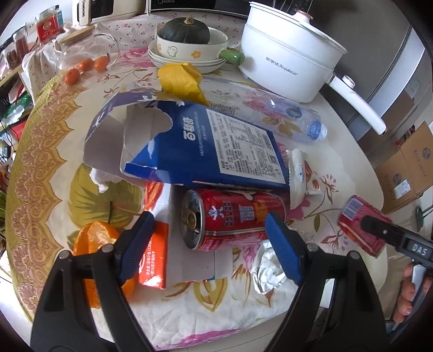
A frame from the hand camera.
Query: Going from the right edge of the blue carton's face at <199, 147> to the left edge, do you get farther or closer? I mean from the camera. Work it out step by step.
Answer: Normal (right, down, forward): x=0.53, y=-0.45, z=-0.72
Result: Closer
